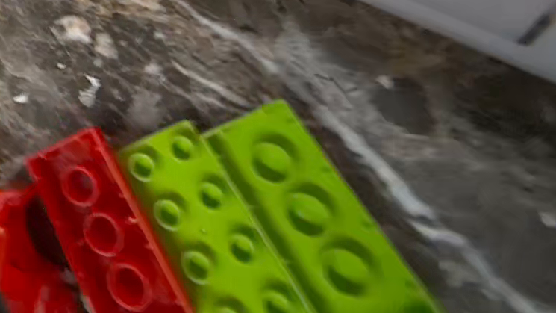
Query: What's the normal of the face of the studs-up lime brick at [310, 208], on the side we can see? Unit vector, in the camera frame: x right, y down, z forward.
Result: [0.05, 0.06, -1.00]
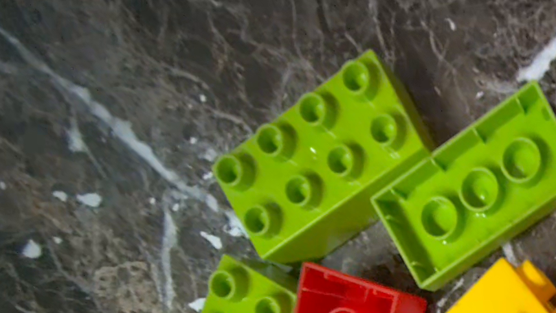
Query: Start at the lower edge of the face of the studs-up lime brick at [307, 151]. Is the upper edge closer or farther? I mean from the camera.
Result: Farther.
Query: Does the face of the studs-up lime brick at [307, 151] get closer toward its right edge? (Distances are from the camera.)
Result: Yes.
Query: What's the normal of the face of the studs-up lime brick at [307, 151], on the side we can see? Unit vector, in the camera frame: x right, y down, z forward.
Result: [-0.61, -0.27, -0.75]
